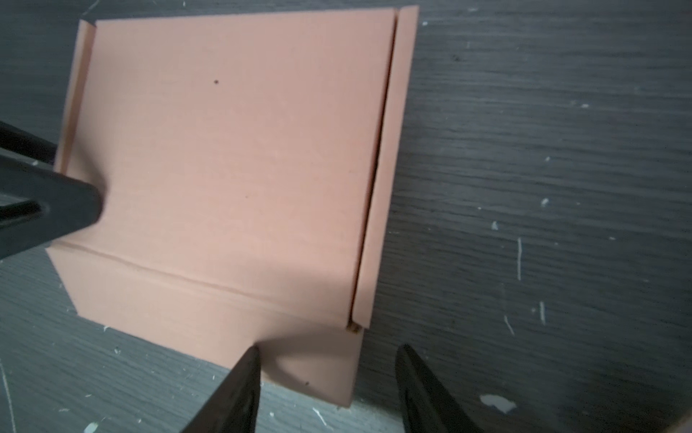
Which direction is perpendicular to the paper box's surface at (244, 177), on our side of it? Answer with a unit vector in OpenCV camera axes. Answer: [-0.18, -0.07, -0.98]
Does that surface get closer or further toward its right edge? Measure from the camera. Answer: closer
